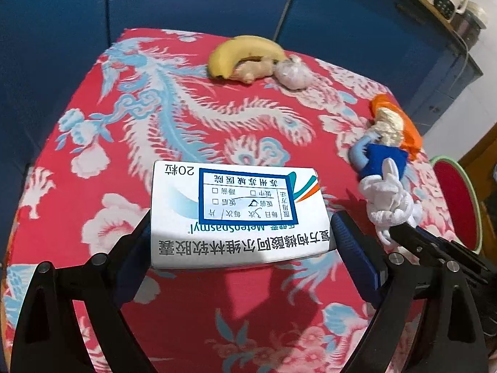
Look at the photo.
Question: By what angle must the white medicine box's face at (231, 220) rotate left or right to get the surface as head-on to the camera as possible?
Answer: turn it left by 14°

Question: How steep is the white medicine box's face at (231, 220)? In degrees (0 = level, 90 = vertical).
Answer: 4°

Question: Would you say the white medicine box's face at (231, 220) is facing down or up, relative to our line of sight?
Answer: up

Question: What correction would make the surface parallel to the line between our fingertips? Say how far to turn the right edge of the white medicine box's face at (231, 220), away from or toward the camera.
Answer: turn it toward the camera by 17°

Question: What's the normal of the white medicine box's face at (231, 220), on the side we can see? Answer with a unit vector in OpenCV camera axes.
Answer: x=0.30, y=-0.42, z=-0.86

